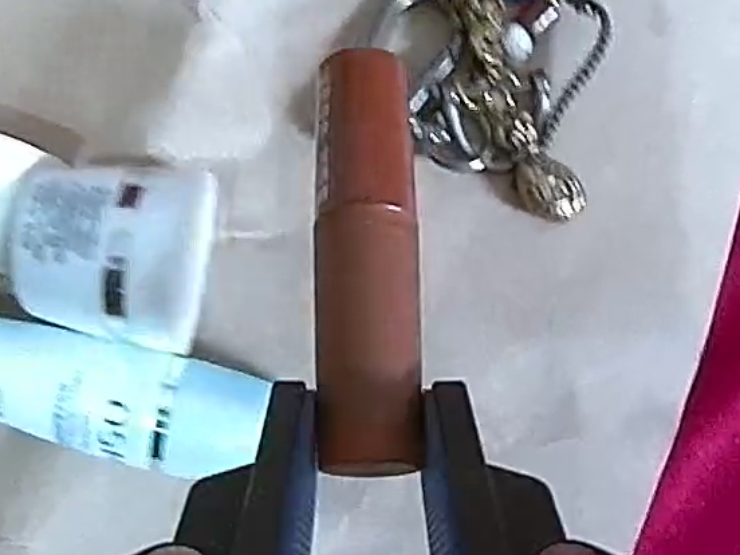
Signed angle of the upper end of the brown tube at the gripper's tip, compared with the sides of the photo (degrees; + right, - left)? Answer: -2
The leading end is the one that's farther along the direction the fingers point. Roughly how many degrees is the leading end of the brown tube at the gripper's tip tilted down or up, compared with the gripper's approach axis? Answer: up by 54 deg
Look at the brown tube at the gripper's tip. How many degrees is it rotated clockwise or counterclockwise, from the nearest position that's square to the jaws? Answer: counterclockwise by 2 deg
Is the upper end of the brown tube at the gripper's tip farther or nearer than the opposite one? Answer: farther
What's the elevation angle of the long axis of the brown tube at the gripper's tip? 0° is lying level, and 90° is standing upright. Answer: 11 deg
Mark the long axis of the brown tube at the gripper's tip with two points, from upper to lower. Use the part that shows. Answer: (358, 49) and (370, 477)
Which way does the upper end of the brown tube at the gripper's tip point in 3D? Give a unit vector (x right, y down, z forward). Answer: x=-0.03, y=-0.96, z=0.27
